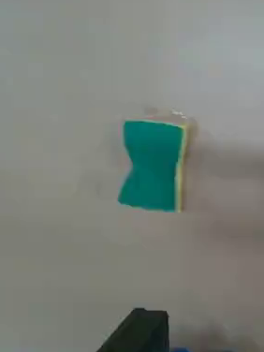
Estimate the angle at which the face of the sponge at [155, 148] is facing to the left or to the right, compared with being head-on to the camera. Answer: 18 deg left
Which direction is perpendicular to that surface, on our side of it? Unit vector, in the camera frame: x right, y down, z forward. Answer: x=-0.36, y=0.19, z=-0.91
